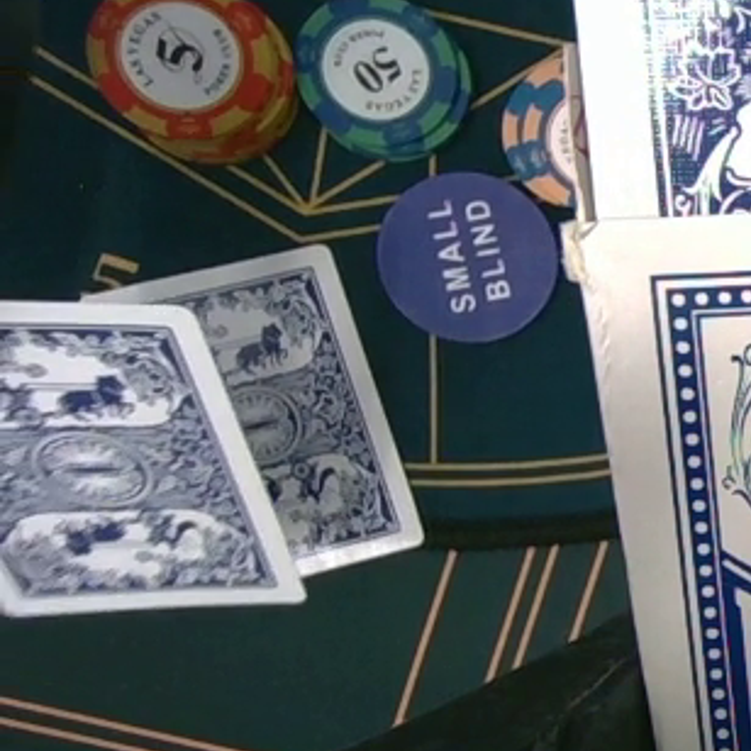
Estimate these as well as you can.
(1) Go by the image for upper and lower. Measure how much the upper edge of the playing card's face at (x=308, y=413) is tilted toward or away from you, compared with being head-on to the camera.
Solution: toward by 7°
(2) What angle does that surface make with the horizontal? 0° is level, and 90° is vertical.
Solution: 1°
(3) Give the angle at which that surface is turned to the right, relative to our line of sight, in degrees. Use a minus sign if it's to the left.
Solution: -26
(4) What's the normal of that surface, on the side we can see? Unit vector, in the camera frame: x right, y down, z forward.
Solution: [-0.40, 0.08, -0.91]
